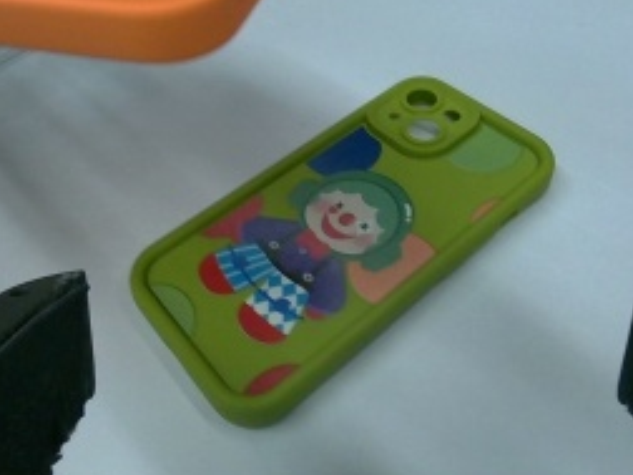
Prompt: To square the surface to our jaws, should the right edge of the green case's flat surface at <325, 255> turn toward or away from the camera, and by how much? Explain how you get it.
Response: Normal (right, down, forward): [-0.08, -0.58, -0.81]
Line between the fingertips: [1.00, 0.01, 0.03]
Result: Turn it away from the camera by 6 degrees.

